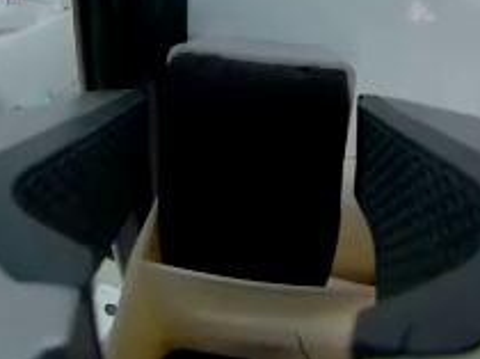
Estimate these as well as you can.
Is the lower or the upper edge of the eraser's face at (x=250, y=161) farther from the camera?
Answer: lower
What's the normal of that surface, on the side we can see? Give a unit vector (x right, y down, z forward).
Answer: x=-0.05, y=0.39, z=-0.92
